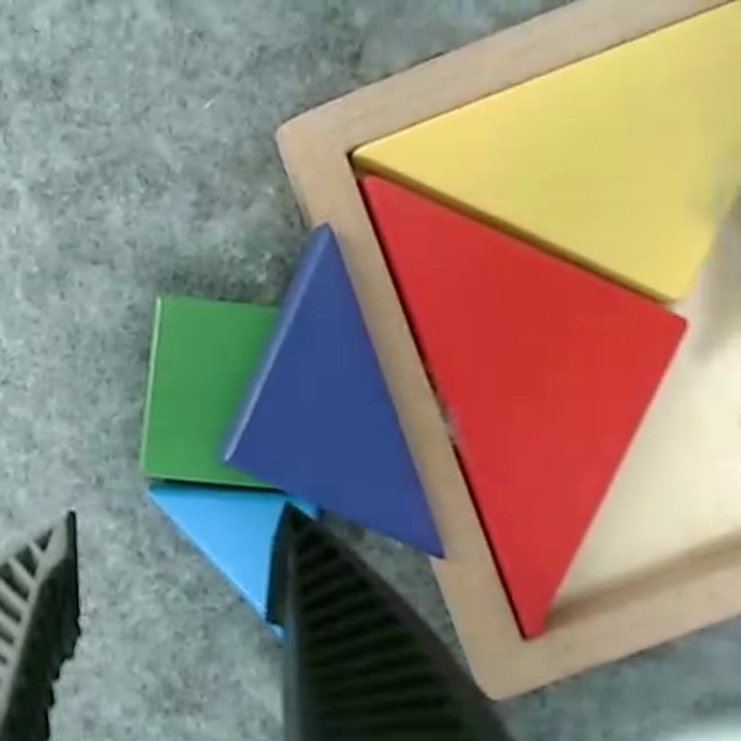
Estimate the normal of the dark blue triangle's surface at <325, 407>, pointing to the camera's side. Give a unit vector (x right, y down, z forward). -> [0.34, -0.06, -0.94]
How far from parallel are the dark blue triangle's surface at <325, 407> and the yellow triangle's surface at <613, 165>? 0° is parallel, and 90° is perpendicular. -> 14°
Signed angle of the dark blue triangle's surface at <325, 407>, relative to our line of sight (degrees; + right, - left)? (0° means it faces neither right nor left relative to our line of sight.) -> 17
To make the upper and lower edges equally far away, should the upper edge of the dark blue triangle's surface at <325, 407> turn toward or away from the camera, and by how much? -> turn it 1° toward the camera
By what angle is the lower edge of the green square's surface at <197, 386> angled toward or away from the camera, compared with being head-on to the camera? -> 7° toward
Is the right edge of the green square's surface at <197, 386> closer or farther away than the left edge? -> farther away
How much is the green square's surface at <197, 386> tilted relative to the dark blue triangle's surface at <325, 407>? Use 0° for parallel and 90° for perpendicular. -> 5°
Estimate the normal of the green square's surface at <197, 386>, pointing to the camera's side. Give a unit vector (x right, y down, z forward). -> [0.34, -0.14, -0.93]
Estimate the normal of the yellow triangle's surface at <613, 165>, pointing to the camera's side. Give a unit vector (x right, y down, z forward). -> [0.15, 0.08, -0.99]
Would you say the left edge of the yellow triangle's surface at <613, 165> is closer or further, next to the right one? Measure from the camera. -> closer
